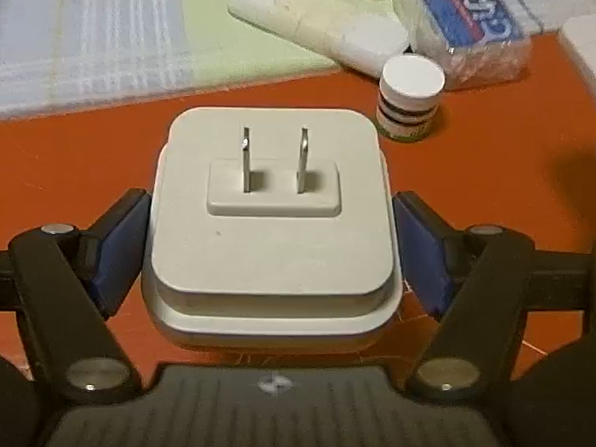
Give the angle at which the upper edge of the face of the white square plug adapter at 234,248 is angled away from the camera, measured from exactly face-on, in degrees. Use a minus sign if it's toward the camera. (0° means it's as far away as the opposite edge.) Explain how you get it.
Normal (right, down, forward): x=0.08, y=-0.58, z=-0.81
Result: 33

